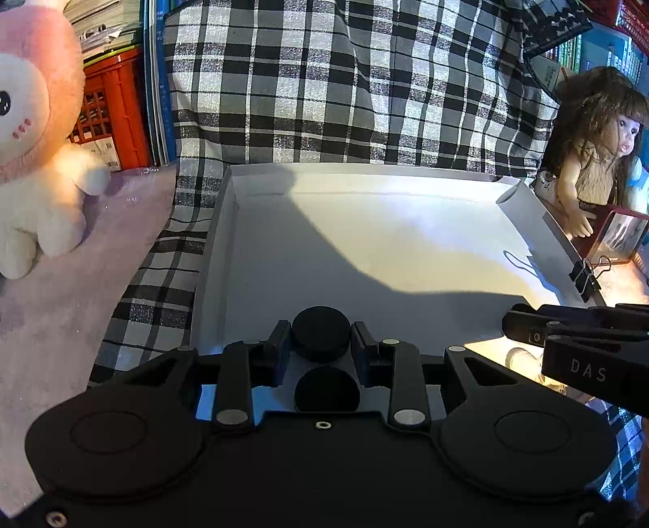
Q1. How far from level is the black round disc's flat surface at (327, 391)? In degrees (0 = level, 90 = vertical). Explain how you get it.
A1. Normal (right, down, forward): (0.06, -0.65, -0.75)
Up: (0.08, -0.64, -0.76)
Result: 1 degree

